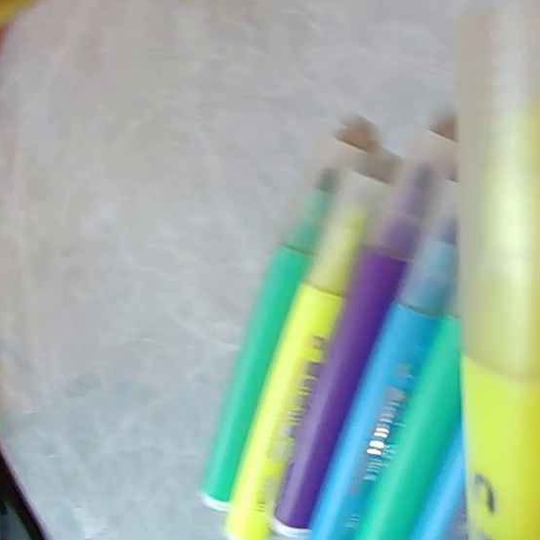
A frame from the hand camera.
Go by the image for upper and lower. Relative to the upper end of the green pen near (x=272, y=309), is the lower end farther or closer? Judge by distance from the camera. Farther
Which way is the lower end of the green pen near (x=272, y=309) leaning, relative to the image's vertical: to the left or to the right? Left
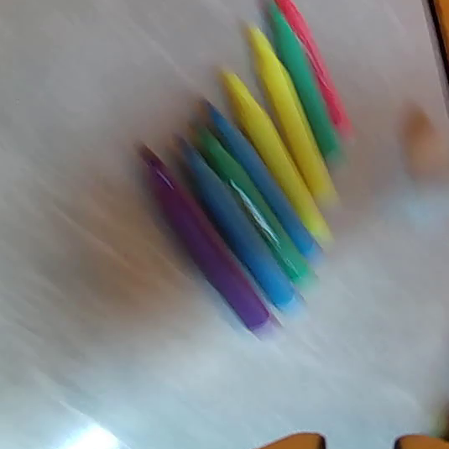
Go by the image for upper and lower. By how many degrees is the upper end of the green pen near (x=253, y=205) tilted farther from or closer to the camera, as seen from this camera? Closer by 29 degrees
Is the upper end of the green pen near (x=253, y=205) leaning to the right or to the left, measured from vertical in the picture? Left
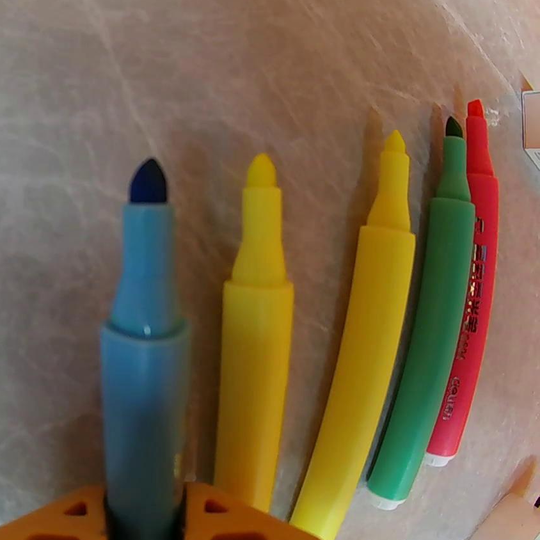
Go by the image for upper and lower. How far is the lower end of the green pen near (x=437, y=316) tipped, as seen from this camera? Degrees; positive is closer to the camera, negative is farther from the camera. -6
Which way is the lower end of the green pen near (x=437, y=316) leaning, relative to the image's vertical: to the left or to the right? Left
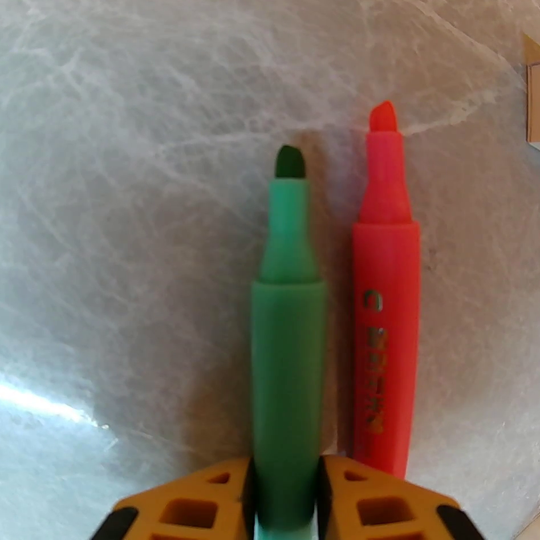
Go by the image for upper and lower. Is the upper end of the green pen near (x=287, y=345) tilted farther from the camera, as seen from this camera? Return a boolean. False
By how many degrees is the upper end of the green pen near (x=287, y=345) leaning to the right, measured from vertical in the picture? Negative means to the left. 1
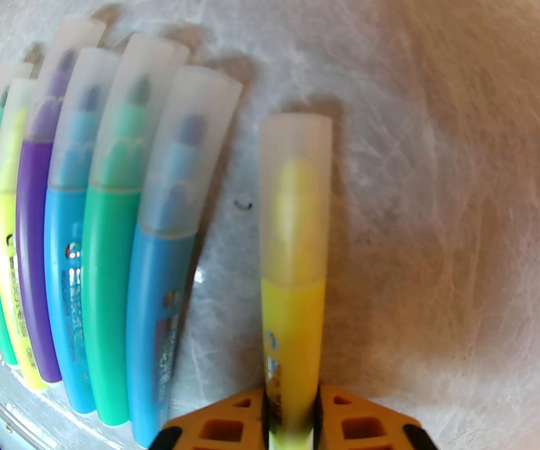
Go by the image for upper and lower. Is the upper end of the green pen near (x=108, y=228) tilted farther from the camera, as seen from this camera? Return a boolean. False
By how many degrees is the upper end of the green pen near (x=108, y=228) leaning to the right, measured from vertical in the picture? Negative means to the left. 6
